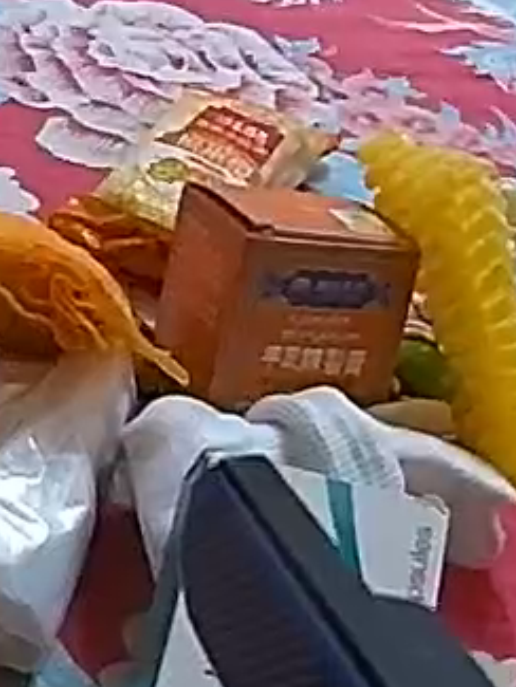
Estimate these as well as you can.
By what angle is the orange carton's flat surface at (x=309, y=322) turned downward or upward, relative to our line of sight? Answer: 21 degrees downward
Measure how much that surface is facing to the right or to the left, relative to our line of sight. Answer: 24 degrees to the right
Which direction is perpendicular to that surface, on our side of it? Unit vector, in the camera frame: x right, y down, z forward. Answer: x=0.35, y=0.34, z=-0.87
